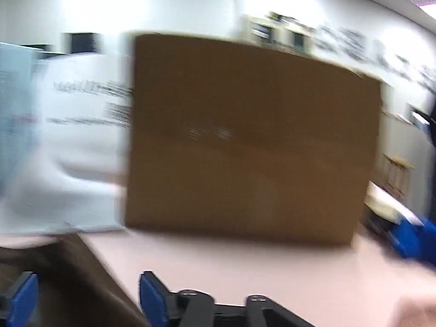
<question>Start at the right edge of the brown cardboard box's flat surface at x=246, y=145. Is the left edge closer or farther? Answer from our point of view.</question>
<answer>closer</answer>
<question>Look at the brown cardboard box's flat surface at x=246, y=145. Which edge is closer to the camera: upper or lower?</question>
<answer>upper</answer>
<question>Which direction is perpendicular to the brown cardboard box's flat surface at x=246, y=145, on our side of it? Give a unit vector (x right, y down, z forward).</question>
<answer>[0.14, 0.25, -0.96]</answer>
